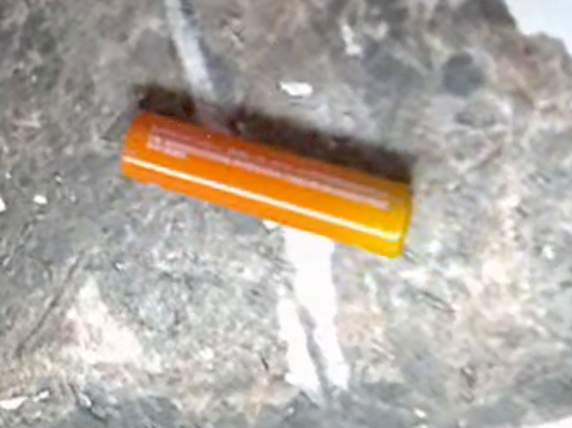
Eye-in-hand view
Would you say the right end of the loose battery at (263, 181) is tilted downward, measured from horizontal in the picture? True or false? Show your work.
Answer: Ends: right (409, 226); left (125, 138)
Result: true
